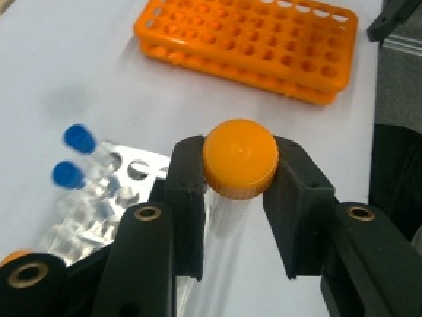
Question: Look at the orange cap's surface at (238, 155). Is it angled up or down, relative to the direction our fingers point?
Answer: up

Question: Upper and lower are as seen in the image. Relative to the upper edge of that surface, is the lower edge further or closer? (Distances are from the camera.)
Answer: closer

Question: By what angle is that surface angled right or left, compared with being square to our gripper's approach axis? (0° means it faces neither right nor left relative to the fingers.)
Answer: left by 2 degrees

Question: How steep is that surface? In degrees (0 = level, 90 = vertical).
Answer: 4 degrees

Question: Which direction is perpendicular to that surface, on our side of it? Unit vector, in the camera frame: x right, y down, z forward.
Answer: x=-0.01, y=-0.36, z=-0.93

